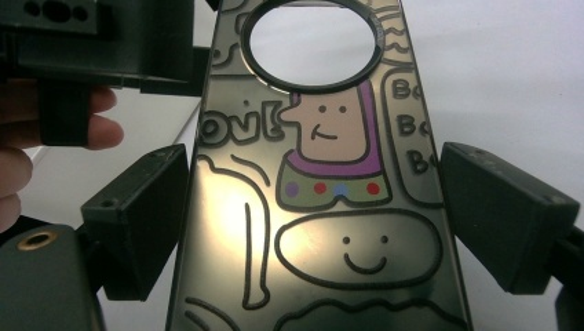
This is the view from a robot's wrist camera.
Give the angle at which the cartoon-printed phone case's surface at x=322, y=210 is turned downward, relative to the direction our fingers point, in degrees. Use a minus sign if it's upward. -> -42
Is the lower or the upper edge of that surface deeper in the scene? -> Upper
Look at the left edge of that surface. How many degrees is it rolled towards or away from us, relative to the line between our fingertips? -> 2 degrees away
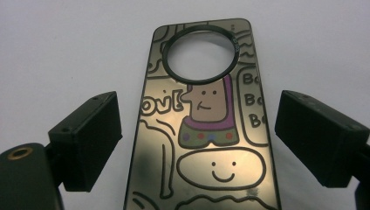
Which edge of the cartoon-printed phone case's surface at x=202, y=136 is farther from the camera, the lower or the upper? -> Upper
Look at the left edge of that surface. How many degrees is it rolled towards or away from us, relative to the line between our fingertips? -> 8 degrees away
